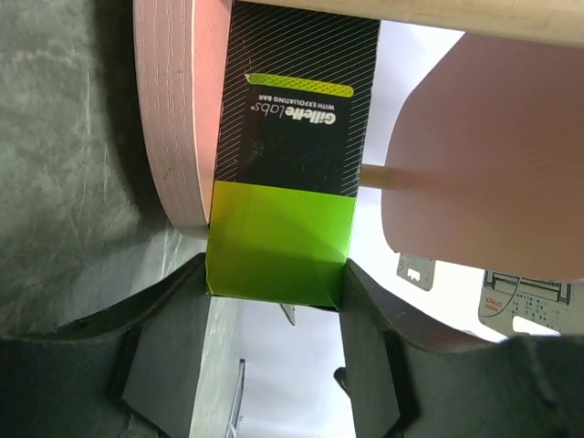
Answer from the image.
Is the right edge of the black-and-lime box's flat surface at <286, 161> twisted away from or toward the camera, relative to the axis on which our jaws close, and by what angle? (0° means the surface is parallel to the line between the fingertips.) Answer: 5° away
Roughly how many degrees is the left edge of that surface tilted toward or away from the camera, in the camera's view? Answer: 4° toward
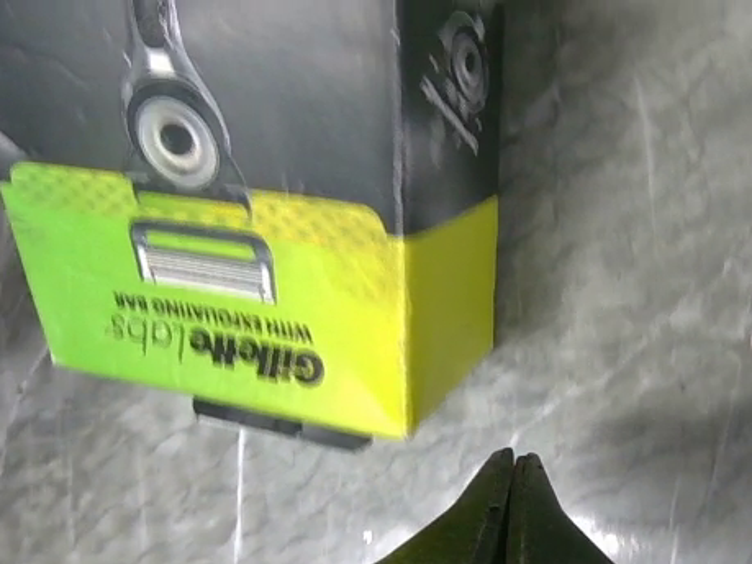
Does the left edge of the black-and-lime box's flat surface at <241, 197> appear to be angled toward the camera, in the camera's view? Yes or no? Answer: No
